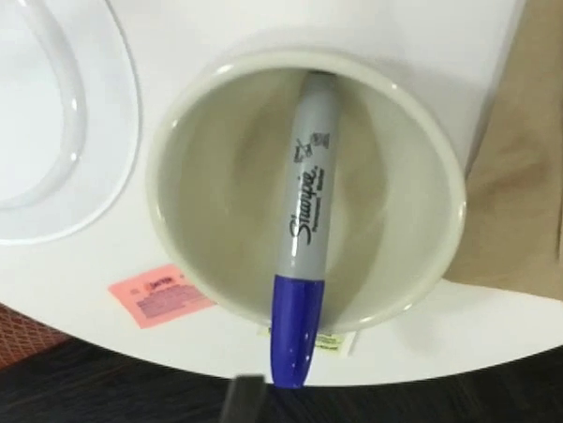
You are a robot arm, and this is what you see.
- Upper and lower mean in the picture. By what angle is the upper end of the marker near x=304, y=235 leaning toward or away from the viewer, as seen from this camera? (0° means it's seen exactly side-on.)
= toward by 4°
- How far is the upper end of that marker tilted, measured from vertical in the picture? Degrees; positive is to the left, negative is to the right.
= -7
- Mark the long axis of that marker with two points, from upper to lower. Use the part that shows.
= x=323, y=72 and x=286, y=388
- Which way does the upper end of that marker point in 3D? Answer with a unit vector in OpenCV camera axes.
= x=0.12, y=-0.99, z=-0.04
